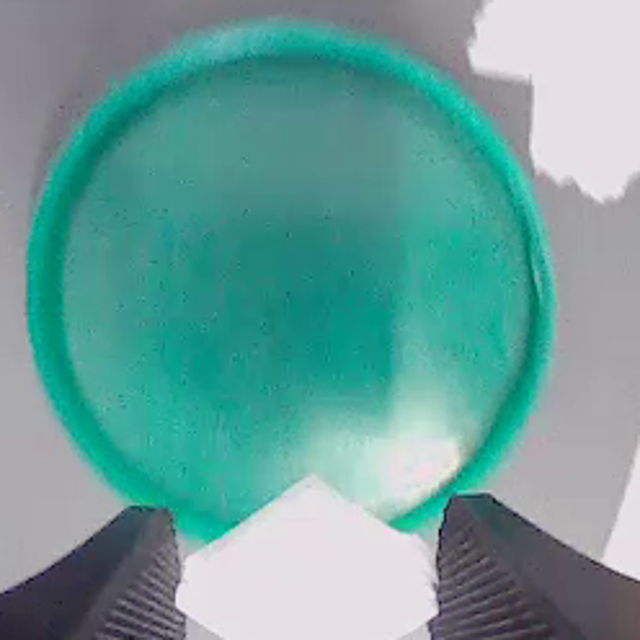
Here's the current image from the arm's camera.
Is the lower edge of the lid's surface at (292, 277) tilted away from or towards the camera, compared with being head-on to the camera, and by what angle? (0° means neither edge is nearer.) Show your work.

Normal (right, down, forward): [-0.04, 0.17, -0.99]
Result: 6° away from the camera

